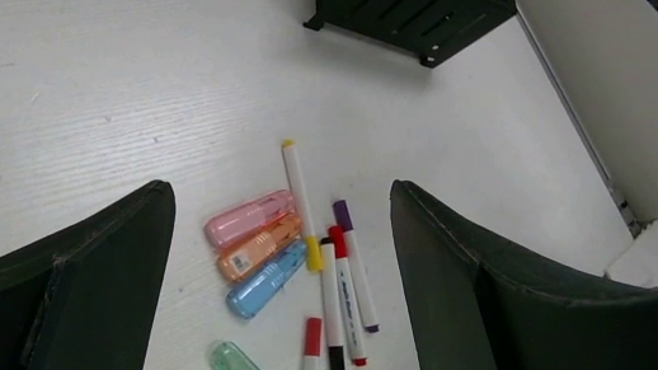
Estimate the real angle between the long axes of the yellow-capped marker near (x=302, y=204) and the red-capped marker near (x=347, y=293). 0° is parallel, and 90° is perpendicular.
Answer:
5 degrees
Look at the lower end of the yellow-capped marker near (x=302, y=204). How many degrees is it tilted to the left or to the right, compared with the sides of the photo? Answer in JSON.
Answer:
{"direction": "right", "degrees": 14}
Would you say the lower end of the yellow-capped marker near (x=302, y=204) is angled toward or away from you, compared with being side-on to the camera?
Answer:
toward
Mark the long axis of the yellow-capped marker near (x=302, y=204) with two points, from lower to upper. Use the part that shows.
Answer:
(x=319, y=271) and (x=286, y=139)
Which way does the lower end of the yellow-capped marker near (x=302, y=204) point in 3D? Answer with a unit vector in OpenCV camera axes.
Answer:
x=0.25, y=0.95, z=-0.16
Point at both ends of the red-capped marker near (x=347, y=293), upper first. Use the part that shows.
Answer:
(x=336, y=225) and (x=360, y=366)
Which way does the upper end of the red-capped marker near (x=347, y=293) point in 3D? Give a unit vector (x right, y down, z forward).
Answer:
x=-0.16, y=-0.97, z=0.19
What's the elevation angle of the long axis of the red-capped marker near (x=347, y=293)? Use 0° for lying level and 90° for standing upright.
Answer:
1 degree
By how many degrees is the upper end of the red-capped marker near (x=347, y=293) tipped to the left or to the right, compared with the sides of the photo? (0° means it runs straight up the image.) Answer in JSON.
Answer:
{"direction": "left", "degrees": 10}
